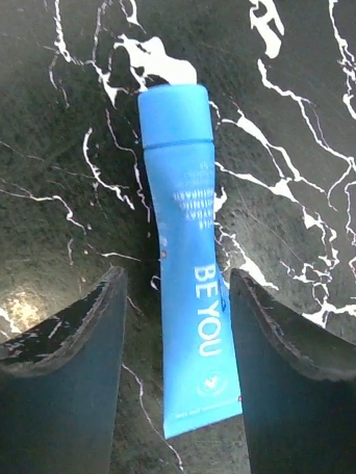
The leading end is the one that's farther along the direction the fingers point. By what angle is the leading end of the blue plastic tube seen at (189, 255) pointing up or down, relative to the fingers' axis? 49° up
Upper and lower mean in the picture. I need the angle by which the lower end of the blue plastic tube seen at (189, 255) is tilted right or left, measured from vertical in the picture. 5° right
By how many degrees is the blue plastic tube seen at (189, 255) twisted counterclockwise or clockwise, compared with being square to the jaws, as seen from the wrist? 7° counterclockwise
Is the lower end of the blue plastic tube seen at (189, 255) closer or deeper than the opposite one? deeper
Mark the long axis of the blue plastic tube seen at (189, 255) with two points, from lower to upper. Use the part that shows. (206, 434) and (172, 84)
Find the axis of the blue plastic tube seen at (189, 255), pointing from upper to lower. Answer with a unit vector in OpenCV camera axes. x=0.10, y=0.98, z=0.17
